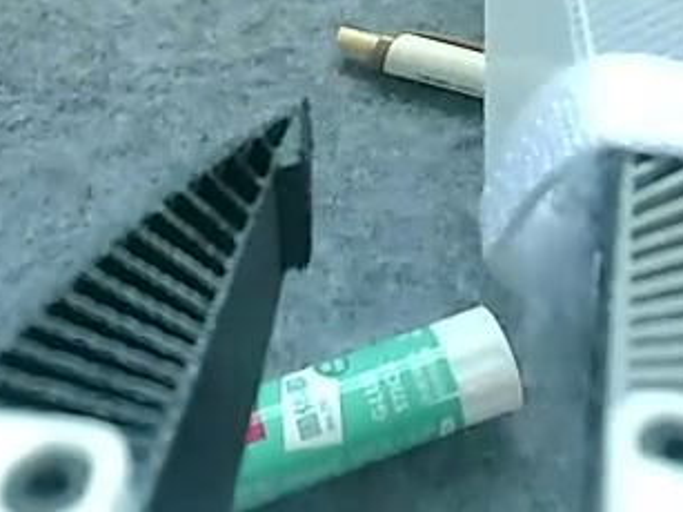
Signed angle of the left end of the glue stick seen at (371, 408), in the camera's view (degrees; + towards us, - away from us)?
6
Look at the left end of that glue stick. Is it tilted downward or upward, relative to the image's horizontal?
down
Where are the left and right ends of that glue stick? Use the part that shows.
(224, 461) and (513, 356)
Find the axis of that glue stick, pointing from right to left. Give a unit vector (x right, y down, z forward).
x=-0.95, y=0.30, z=-0.12
